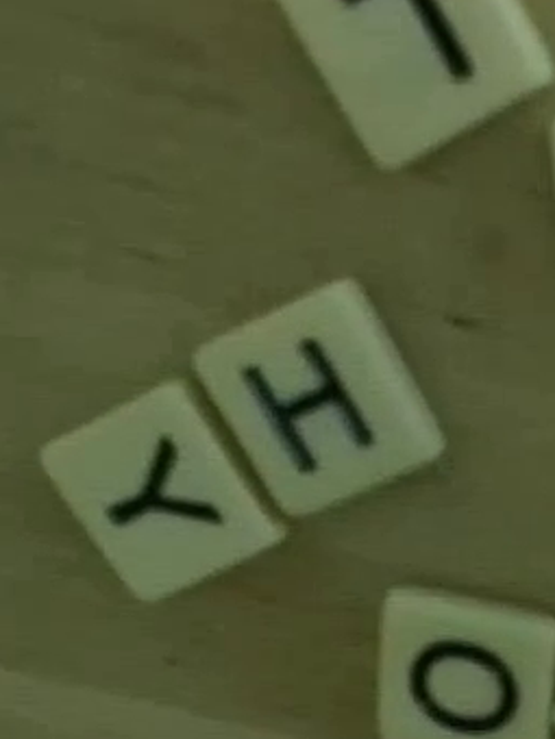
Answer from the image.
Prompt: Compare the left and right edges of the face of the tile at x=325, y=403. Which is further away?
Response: left

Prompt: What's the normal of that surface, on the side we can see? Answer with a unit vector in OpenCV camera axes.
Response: [-0.43, 0.25, -0.87]

